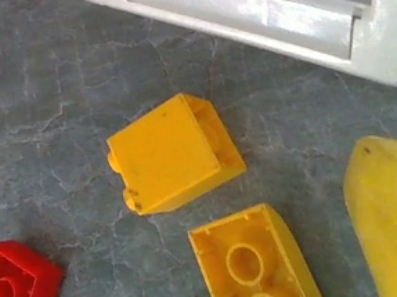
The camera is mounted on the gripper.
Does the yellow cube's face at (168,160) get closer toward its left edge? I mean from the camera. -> no
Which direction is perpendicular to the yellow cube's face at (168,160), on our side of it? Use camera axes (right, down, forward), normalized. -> x=-0.36, y=-0.02, z=-0.93
